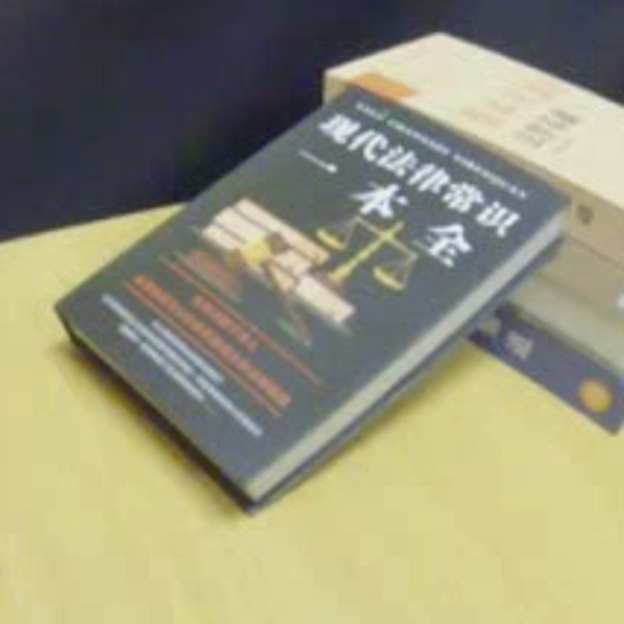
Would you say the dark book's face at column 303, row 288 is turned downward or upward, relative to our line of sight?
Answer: upward
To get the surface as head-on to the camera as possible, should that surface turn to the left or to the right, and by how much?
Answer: turn it 7° to the right
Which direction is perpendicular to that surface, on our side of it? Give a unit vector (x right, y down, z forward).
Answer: x=-0.09, y=-0.58, z=-0.81
